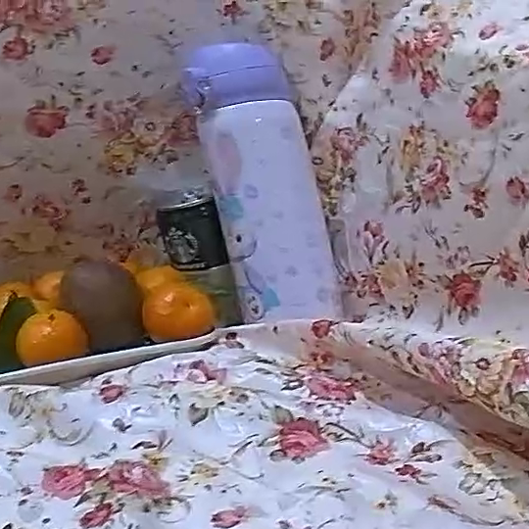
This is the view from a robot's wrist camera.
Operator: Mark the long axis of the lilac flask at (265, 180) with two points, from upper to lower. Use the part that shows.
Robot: (226, 41) and (297, 322)
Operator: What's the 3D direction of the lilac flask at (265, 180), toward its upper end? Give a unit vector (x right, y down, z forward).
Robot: [-0.18, -0.98, -0.06]
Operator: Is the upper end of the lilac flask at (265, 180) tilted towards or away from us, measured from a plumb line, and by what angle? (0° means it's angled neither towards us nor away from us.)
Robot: 14° away from us.
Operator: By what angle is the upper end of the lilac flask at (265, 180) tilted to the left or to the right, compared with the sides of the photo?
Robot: 14° to the left.
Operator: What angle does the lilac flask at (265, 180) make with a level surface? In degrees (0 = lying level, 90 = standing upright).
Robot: 75°.
